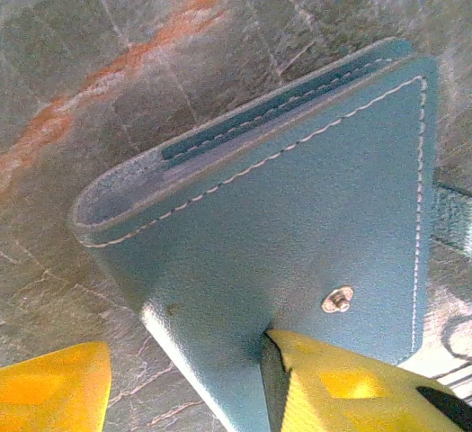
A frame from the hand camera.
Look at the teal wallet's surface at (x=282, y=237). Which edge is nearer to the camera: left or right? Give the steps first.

Normal (right, down, forward): [0.40, 0.52, -0.76]
Result: left

